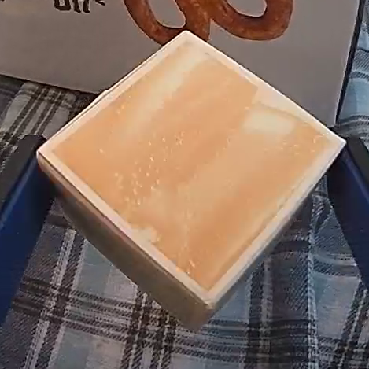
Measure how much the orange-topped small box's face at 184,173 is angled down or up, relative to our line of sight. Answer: up by 23°
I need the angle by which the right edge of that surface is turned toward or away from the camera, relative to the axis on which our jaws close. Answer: away by 2°
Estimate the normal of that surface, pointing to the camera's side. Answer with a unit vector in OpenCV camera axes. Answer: x=0.03, y=-0.38, z=-0.93
